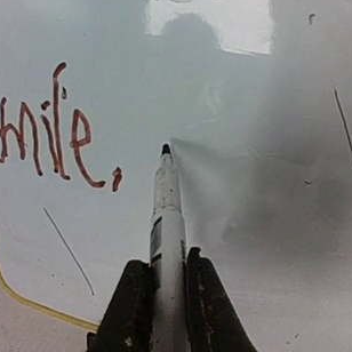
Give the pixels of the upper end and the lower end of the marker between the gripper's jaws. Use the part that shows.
(167,144) and (169,351)
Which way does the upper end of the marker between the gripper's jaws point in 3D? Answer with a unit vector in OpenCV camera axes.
[-0.02, -0.46, 0.89]
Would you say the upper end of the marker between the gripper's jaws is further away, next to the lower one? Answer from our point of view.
yes
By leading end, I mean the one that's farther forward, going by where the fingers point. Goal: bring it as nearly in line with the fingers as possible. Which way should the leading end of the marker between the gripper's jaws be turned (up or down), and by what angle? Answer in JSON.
{"turn": "up", "degrees": 13}
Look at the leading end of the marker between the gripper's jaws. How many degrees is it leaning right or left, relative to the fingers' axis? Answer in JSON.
{"direction": "none", "degrees": 0}
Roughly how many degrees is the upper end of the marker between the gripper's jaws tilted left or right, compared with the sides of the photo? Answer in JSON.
{"direction": "left", "degrees": 1}
